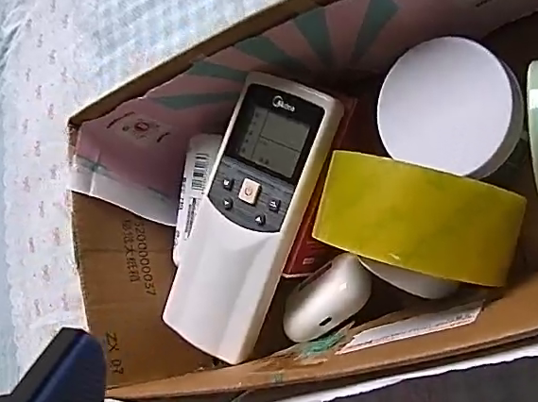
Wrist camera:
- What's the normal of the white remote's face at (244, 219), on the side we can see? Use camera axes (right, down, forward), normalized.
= [-0.47, -0.06, -0.88]
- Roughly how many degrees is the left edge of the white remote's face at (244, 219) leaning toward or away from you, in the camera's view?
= 31° away.
